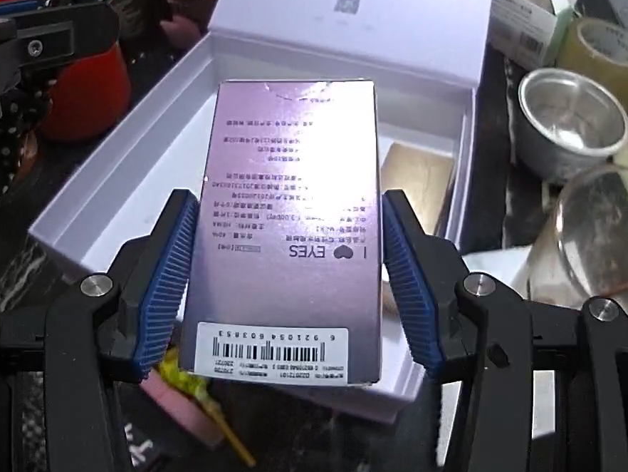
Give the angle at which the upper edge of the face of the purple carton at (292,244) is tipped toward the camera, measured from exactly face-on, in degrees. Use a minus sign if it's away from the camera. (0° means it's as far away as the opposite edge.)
-14
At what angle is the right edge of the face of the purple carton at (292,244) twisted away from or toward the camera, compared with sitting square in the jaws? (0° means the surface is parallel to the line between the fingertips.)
5 deg toward
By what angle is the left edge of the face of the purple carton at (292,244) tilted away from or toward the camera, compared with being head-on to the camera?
4 deg away
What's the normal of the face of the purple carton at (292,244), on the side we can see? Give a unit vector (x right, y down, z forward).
[-0.03, -0.27, -0.96]
